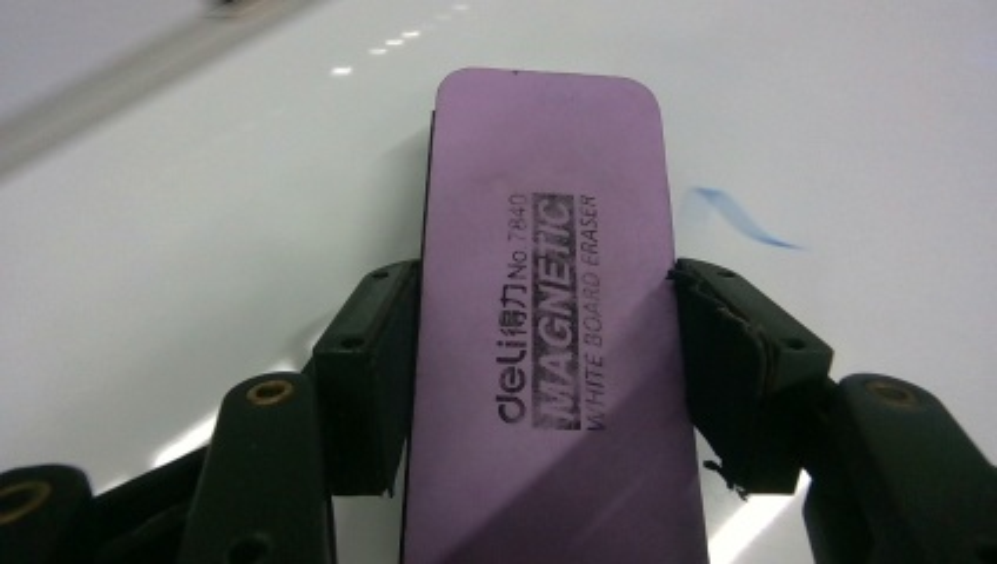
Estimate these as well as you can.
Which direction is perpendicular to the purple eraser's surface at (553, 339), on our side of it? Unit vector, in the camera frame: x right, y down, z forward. (0.05, -0.35, -0.94)
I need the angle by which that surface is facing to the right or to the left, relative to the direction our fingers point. To the right by 4 degrees
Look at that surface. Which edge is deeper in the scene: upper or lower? The upper edge
